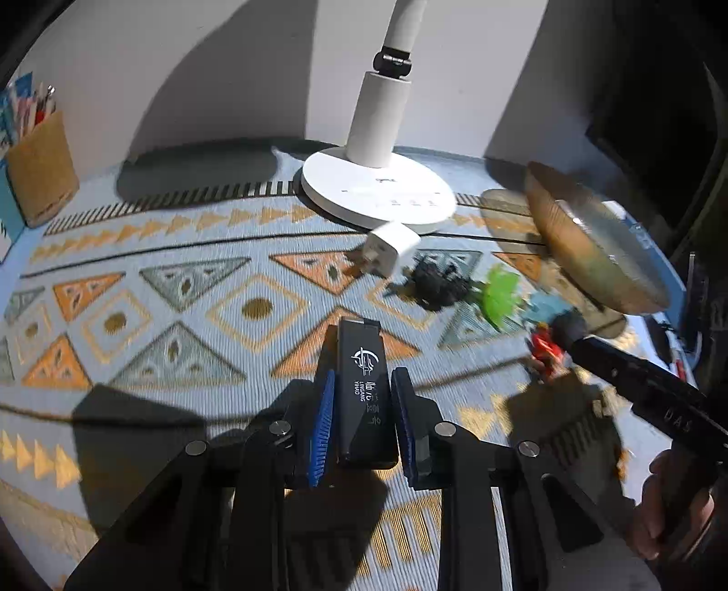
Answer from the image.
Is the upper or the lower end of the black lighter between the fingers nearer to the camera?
Lower.
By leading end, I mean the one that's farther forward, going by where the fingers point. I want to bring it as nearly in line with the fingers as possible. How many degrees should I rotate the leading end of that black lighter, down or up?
Turn it down by 30 deg.
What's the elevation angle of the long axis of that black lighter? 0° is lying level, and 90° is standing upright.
7 deg.
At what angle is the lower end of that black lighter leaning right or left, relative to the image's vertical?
Right by 2 deg.
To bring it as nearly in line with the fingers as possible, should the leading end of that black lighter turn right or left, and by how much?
Turn it right by 2 deg.
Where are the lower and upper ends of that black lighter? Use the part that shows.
x=367, y=470 and x=361, y=317
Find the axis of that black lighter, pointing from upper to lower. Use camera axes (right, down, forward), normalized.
[0.04, 0.70, -0.72]
